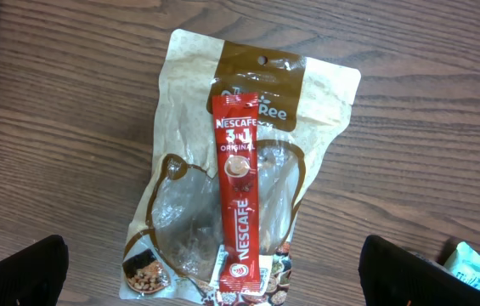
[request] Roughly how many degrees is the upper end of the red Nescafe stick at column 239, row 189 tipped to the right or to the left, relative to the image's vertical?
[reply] to the left by 4 degrees
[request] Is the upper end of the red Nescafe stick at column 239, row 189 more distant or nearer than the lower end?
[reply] nearer
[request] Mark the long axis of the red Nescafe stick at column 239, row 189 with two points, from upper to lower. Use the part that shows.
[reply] column 233, row 94 and column 245, row 292
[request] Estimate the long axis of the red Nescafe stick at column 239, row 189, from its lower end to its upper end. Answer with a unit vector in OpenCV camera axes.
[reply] x=-0.06, y=-0.99, z=-0.12
